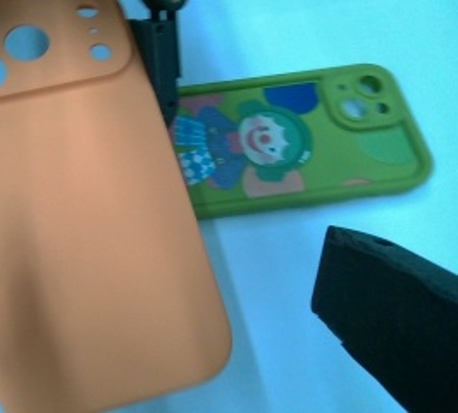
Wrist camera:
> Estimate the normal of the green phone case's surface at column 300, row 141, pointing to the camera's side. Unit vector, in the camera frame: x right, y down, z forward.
[0.29, -0.34, -0.90]
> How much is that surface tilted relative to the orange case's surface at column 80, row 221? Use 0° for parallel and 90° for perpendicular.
7 deg
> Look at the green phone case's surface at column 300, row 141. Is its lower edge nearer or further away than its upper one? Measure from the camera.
nearer
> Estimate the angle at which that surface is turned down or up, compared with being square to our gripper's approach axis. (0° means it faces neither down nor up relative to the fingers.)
38 deg up
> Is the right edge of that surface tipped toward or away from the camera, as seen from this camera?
away
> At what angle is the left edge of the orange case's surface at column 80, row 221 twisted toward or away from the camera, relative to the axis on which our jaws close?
2 deg toward
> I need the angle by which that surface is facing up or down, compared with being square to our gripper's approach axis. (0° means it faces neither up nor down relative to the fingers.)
32 deg up
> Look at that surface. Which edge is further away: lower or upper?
upper
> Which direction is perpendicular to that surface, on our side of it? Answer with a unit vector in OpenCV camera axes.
[0.37, -0.25, -0.89]
